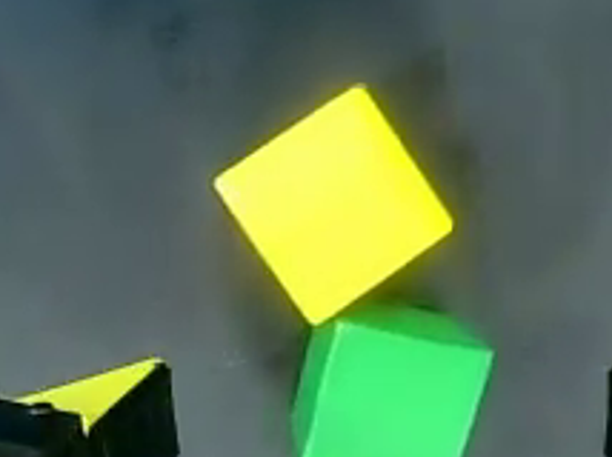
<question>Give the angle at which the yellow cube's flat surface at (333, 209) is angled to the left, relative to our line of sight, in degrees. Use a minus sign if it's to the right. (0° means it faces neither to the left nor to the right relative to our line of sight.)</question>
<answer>-2</answer>
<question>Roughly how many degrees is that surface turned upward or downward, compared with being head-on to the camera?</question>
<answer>downward by 4 deg</answer>
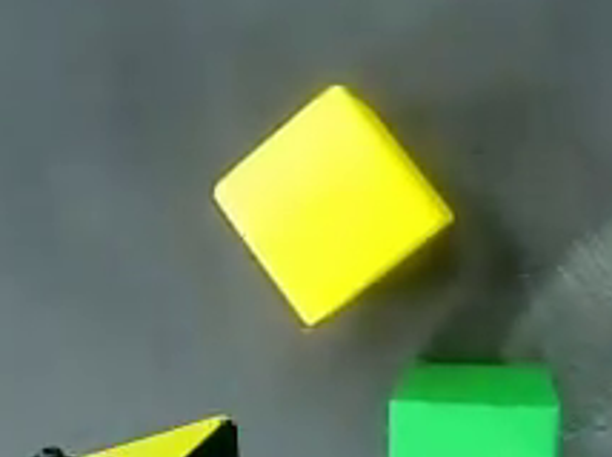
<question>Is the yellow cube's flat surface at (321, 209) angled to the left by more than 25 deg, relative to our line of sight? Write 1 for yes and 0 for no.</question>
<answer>0</answer>
